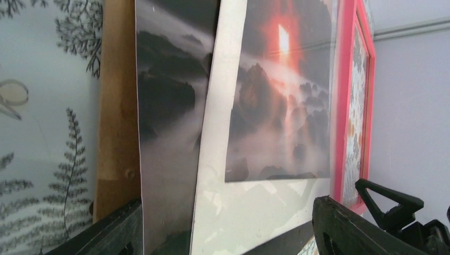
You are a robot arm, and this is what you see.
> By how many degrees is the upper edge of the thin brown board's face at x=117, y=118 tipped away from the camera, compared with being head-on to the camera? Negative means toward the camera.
-1
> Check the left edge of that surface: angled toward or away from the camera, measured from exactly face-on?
toward
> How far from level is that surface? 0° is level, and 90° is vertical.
1°
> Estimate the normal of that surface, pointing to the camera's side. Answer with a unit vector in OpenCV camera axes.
x=0.76, y=0.04, z=-0.65
